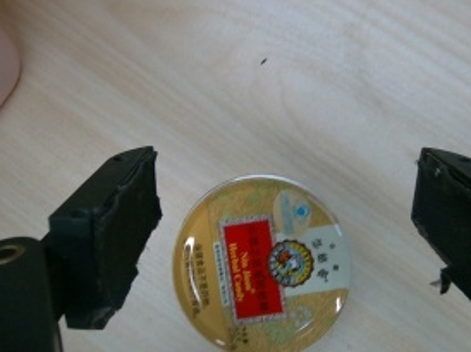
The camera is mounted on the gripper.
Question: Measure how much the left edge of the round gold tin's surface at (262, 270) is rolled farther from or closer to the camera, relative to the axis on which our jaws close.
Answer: Farther by 1°.

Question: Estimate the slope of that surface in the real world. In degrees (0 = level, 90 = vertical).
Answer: 1°.

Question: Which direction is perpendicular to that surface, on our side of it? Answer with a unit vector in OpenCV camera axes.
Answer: [-0.05, 0.00, -1.00]

